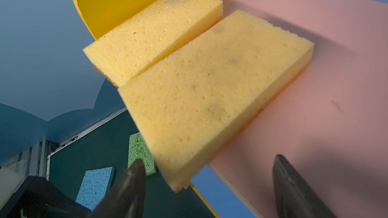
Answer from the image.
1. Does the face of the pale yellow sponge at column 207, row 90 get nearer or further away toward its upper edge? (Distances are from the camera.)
further away
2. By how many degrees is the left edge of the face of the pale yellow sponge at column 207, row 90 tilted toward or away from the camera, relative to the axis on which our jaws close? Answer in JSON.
{"direction": "away", "degrees": 10}
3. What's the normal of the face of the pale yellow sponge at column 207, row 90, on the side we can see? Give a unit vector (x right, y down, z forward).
(-0.21, -0.53, -0.82)
